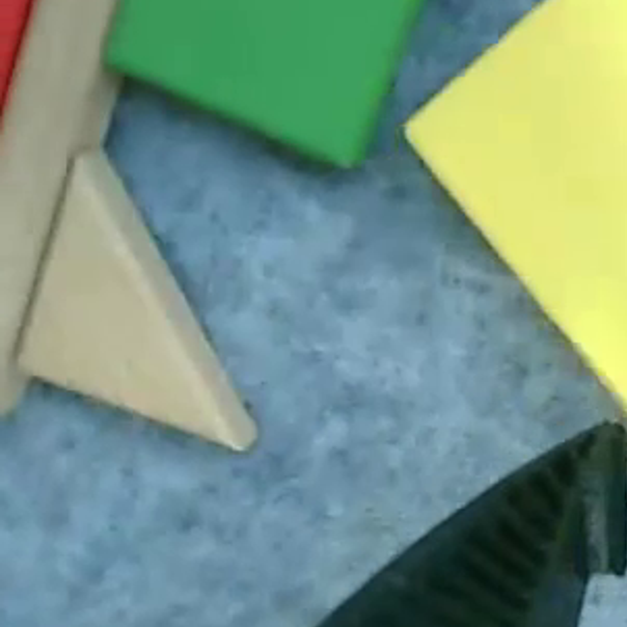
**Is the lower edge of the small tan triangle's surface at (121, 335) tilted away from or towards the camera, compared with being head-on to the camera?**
away

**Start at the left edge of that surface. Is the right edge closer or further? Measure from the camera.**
closer

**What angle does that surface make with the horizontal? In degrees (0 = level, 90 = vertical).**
1°

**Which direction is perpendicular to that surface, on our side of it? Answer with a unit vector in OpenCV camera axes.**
[-0.29, 0.26, -0.92]

